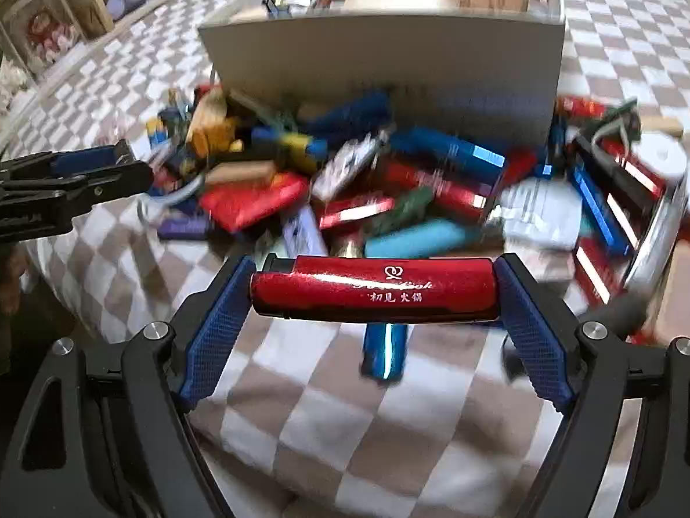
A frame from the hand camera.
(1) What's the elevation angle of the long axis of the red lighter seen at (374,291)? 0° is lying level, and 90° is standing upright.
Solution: 11 degrees
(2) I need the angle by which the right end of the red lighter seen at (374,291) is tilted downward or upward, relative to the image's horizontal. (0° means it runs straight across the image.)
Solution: 0 degrees
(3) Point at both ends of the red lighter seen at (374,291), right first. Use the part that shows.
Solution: (497,286) and (250,286)
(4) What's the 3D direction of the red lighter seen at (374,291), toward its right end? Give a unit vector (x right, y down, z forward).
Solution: (1.00, 0.01, -0.08)
